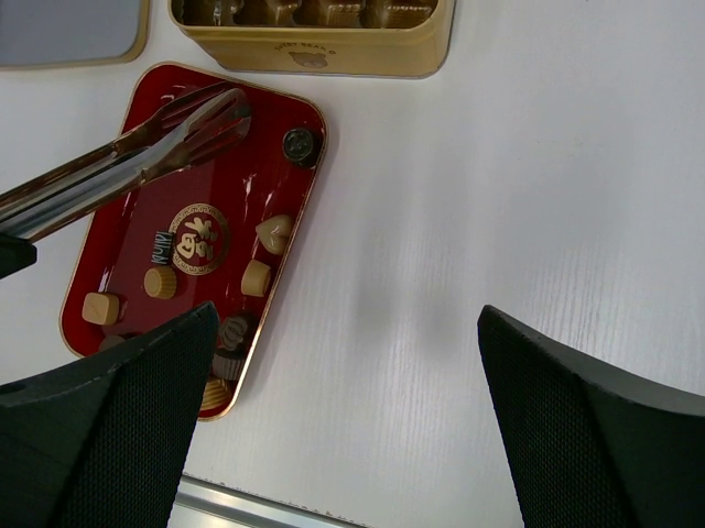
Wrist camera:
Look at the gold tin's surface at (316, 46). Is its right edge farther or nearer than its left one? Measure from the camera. Nearer.
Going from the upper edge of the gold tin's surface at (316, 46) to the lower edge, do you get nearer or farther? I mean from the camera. Farther.
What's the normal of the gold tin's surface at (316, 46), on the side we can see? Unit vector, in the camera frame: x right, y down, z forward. [-0.16, 0.99, -0.02]
